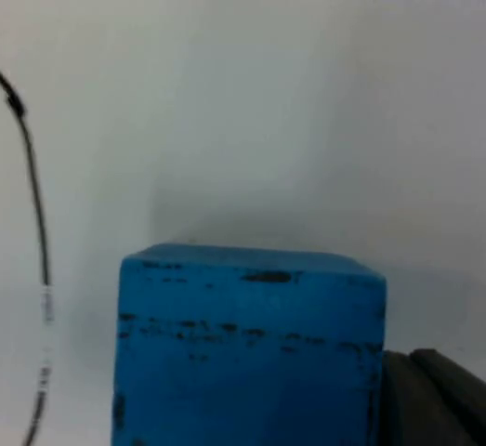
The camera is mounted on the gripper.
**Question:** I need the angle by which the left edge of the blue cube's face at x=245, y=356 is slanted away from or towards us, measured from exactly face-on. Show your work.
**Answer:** Normal (right, down, forward): x=-0.04, y=-0.02, z=-1.00
Result: Away from us by 2 degrees.

